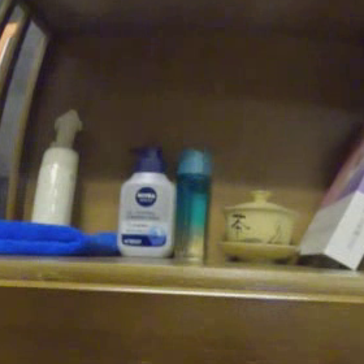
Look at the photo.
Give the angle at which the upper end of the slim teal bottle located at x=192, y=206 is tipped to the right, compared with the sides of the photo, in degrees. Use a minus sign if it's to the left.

3

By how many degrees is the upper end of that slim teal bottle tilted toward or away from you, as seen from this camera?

5 degrees away

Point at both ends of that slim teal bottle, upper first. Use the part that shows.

x=195, y=150 and x=189, y=263

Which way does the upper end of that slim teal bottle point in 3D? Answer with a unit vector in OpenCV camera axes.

[0.05, -0.99, 0.16]

